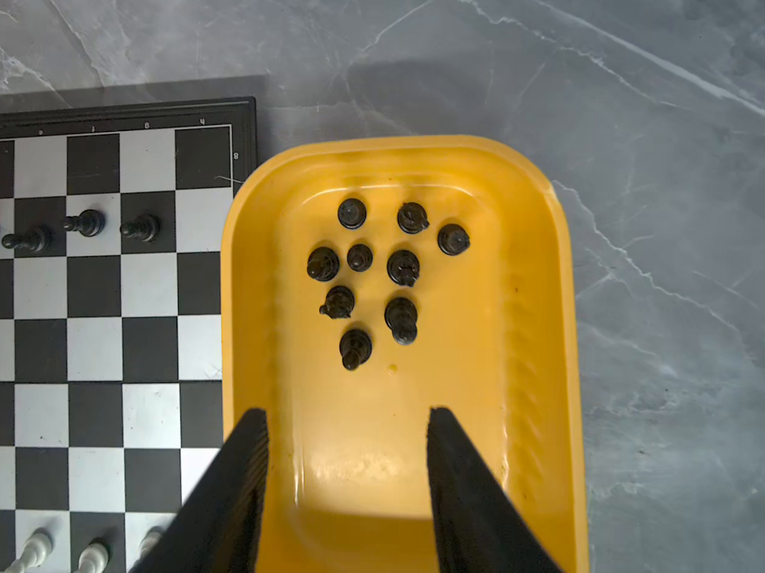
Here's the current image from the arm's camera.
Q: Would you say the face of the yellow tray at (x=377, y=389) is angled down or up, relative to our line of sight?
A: Down.
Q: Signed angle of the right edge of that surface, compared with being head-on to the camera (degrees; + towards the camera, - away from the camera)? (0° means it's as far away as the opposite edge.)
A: 1
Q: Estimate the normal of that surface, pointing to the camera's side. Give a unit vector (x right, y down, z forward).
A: (0.00, 0.16, -0.99)
